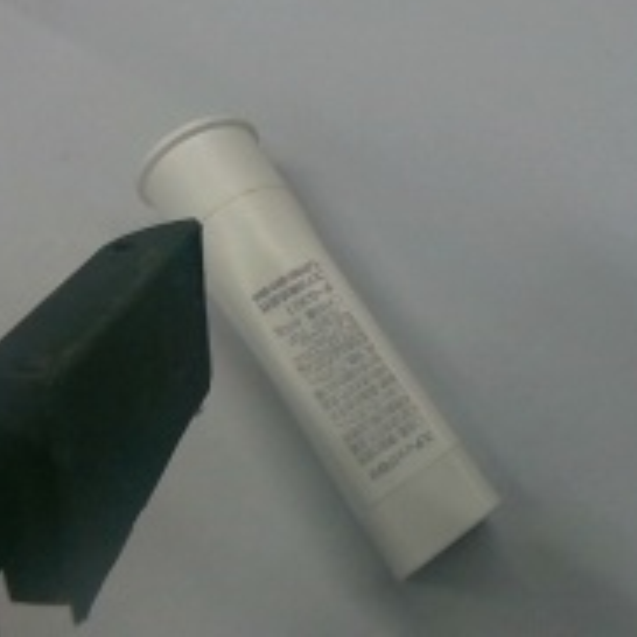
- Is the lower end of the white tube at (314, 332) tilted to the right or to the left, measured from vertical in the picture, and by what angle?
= 32° right
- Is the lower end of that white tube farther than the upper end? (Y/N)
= N
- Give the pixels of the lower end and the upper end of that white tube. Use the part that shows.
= (447, 547) and (186, 124)
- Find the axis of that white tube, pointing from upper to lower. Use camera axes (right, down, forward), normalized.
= x=0.52, y=0.82, z=-0.25
